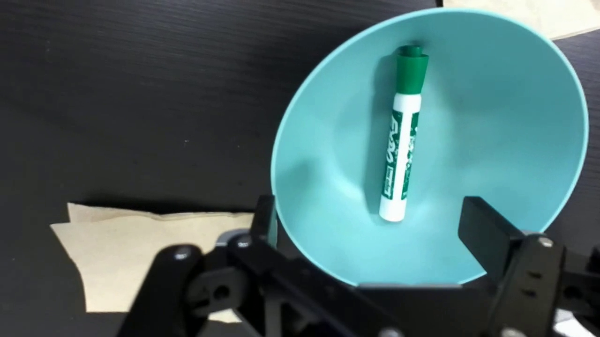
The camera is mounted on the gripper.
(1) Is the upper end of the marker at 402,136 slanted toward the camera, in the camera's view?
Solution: Yes
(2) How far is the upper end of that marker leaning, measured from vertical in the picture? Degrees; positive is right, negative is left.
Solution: 8
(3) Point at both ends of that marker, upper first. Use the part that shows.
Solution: 415,45 and 390,221
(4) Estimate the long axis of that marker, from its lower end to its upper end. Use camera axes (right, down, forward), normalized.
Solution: (0.00, -0.90, -0.44)
